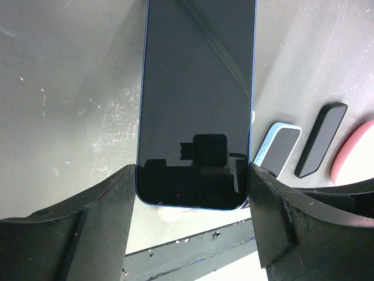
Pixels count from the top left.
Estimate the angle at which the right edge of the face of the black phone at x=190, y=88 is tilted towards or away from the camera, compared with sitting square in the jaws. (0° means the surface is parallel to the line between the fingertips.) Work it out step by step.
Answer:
Normal (right, down, forward): x=-0.02, y=0.07, z=-1.00
Line between the fingertips: x=1.00, y=0.00, z=-0.03
Result: away by 1°
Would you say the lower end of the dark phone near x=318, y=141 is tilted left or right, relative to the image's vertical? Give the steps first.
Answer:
Ends: lower x=301, y=178; upper x=337, y=101
Result: left
